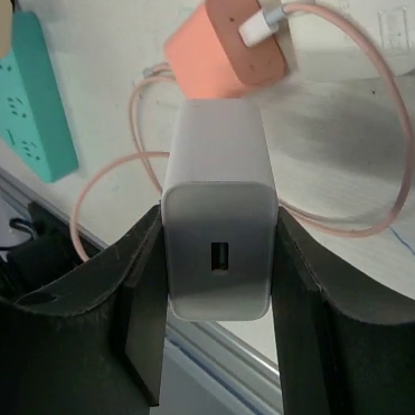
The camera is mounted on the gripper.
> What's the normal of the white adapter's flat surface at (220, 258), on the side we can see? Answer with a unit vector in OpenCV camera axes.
(-0.03, 0.54, -0.84)
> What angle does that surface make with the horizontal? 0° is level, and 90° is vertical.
46 degrees
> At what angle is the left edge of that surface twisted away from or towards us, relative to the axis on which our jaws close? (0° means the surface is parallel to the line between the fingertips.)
0 degrees
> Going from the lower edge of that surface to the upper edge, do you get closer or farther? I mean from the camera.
closer
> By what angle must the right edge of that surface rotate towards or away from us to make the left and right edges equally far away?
0 degrees
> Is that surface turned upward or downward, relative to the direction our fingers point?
upward
